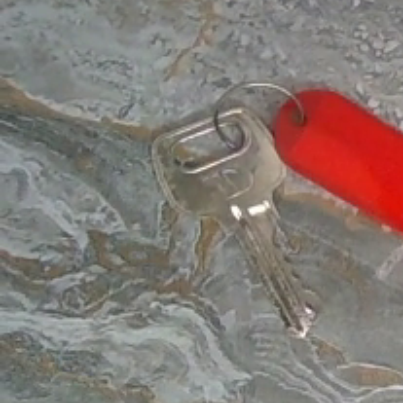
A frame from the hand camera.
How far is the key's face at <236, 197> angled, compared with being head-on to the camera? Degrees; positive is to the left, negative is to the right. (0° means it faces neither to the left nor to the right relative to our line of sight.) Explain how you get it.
Normal (right, down, forward): [0.06, 0.03, -1.00]
Result: -6
